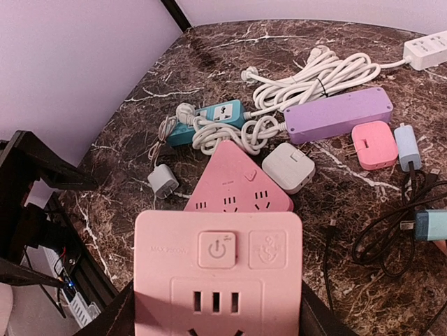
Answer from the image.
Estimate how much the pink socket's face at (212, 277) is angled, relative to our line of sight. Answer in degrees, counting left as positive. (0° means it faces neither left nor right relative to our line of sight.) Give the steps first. Normal (right, down, forward): [0.00, -0.23, -0.97]
Result: 2
